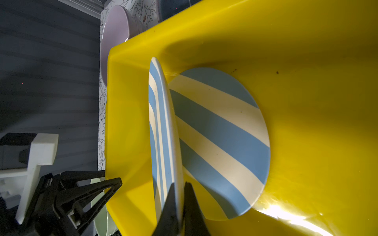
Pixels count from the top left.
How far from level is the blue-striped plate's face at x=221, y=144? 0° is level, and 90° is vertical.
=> 3°
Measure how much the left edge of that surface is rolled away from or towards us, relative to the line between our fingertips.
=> 46° away
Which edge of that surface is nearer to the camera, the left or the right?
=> Right
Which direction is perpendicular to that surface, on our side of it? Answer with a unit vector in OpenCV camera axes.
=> x=-0.68, y=0.05, z=-0.73
